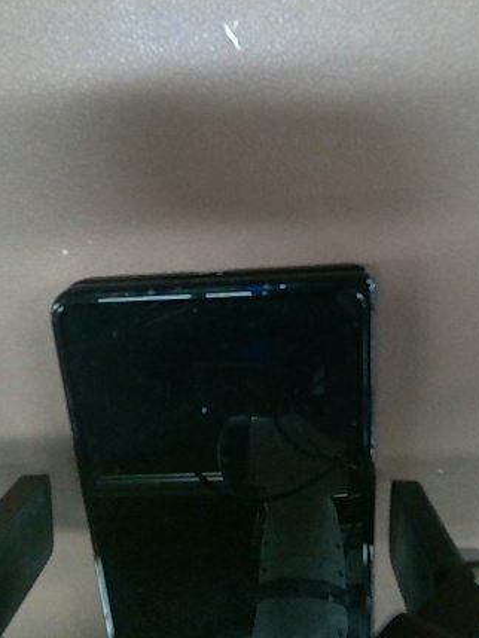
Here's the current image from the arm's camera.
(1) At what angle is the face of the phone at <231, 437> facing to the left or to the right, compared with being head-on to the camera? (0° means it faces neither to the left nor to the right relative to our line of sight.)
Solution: to the left by 4°
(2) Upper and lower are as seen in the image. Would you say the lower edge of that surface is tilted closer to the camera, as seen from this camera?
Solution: no
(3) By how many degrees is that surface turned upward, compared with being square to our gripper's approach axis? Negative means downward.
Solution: -10
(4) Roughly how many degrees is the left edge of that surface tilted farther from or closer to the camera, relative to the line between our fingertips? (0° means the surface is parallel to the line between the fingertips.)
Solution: farther from the camera by 1°
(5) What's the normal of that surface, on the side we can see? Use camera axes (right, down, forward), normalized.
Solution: [-0.05, 0.34, -0.94]
